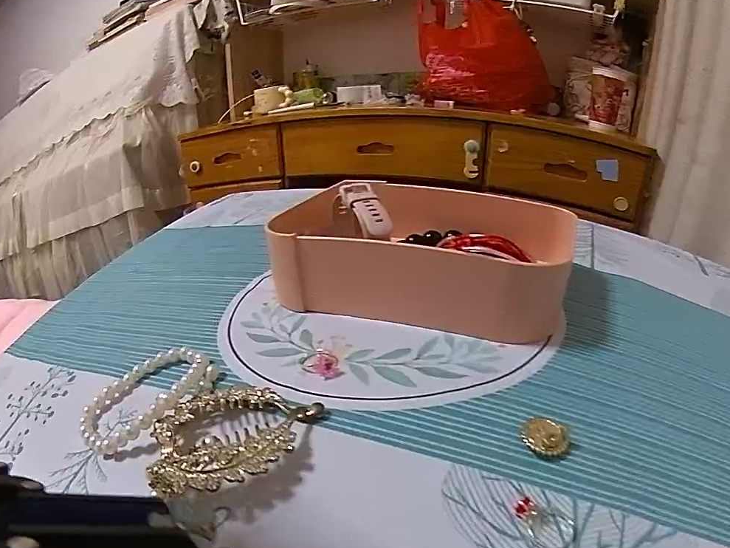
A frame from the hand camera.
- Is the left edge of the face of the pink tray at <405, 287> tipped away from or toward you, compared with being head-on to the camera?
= Away from me
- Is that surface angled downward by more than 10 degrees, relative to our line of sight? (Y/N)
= Y
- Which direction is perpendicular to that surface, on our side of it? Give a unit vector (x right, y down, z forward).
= x=-0.38, y=0.41, z=-0.83
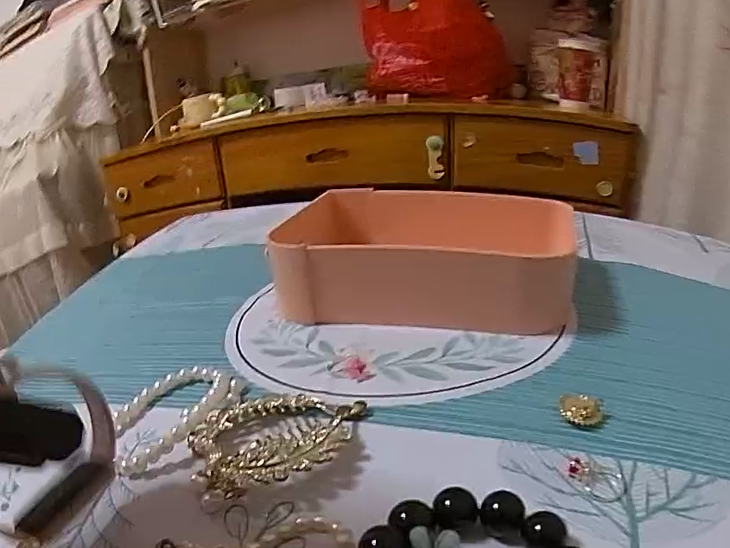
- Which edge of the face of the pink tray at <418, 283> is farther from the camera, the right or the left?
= The left edge
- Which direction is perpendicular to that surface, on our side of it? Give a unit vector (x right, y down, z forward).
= x=-0.27, y=0.40, z=-0.88
